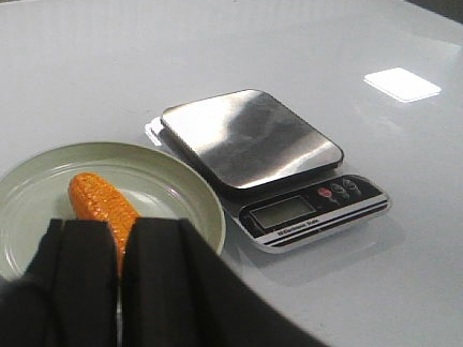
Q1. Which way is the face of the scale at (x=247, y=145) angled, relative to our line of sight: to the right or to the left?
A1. To the right.

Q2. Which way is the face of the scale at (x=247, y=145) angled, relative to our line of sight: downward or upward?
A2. Upward.

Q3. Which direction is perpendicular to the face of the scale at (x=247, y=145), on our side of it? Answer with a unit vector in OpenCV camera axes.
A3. (0.17, -0.77, -0.61)

